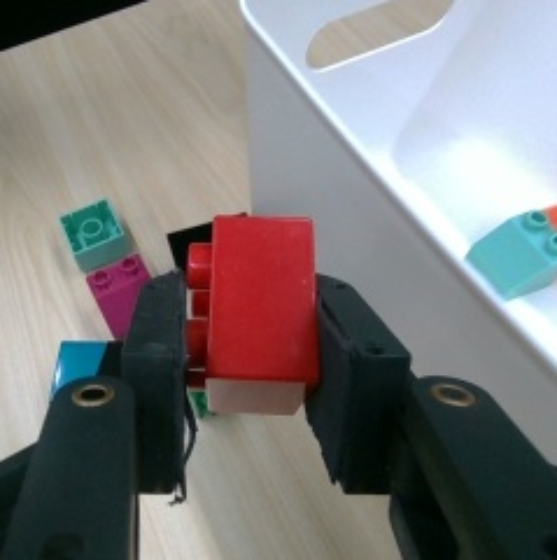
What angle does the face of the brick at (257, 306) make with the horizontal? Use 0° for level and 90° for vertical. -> 7 degrees
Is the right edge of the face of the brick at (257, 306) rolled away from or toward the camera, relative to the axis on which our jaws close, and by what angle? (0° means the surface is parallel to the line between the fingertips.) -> 2 degrees toward
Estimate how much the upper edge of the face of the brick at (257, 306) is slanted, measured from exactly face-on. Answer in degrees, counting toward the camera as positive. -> -23
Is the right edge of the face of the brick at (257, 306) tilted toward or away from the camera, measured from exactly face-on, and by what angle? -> 5 degrees away
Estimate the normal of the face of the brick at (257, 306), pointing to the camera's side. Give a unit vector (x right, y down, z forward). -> [0.11, -0.44, -0.89]
